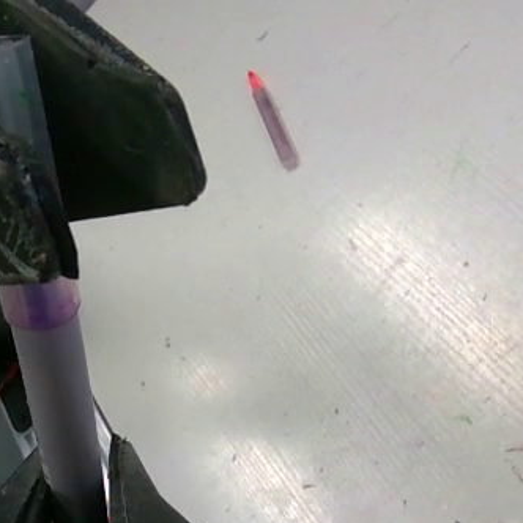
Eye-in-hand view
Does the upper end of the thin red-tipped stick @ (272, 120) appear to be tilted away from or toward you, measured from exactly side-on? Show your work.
Ends: upper (249, 70); lower (294, 169)
Axis, lower to upper (right, down, forward): x=-0.32, y=-0.82, z=0.48
Result: Away from me
